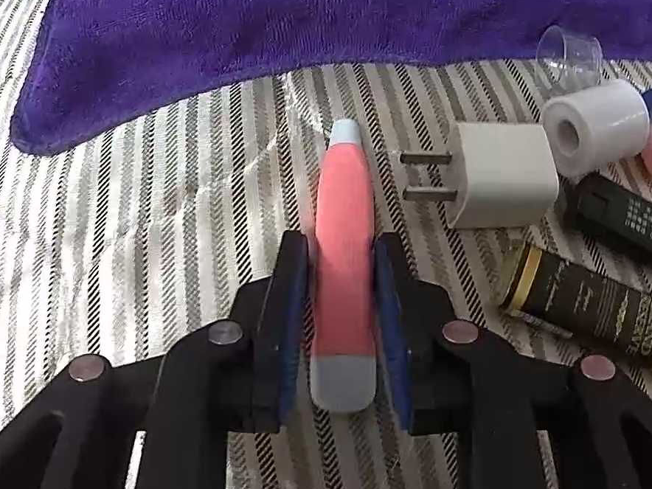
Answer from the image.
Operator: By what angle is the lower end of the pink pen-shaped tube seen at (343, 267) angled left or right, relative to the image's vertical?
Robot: 1 degree left
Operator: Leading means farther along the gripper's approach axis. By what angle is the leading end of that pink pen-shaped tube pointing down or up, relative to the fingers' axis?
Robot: 43 degrees up
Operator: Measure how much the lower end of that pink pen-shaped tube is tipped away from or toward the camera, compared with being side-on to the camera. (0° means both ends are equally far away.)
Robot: 16 degrees toward the camera
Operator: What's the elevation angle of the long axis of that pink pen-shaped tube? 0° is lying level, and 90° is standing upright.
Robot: 4 degrees
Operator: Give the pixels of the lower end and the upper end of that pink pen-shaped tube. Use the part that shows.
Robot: (342, 414) and (345, 119)
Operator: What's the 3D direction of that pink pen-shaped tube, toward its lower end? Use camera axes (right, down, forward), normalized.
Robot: [-0.03, 0.95, -0.30]
